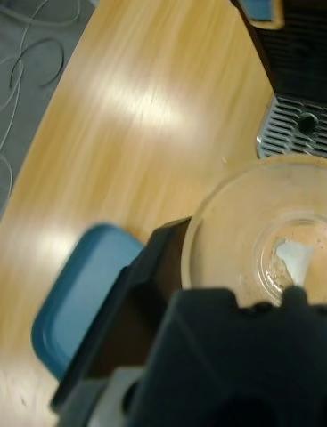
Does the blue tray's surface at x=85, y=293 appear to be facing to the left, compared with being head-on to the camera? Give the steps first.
Normal (right, down, forward): x=-0.58, y=-0.18, z=-0.79
Result: Yes.

